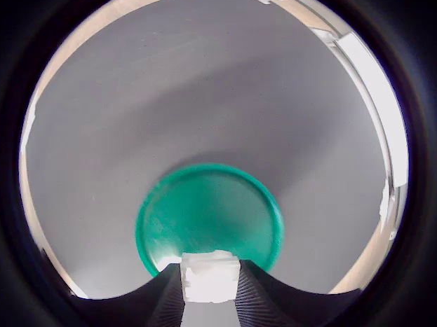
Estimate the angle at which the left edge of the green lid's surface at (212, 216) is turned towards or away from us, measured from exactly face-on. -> towards by 6°
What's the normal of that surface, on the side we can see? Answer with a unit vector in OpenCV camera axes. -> [0.13, -0.10, -0.99]
